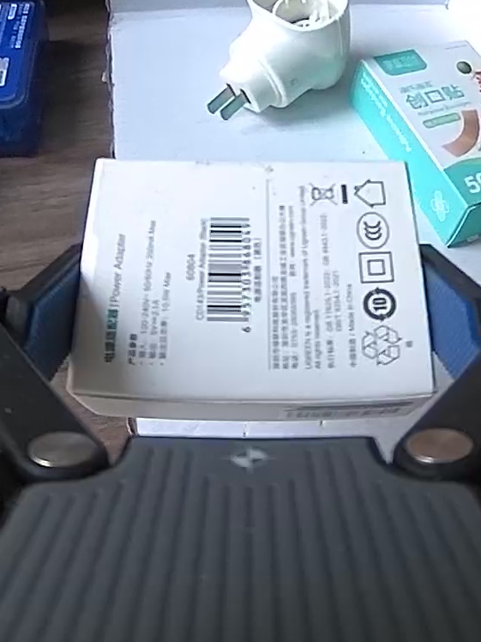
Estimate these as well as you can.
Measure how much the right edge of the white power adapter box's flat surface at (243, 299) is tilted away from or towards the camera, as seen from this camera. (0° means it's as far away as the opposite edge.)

0 degrees

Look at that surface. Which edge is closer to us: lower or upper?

the lower edge

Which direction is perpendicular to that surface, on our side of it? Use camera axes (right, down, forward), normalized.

x=-0.01, y=-0.30, z=-0.96

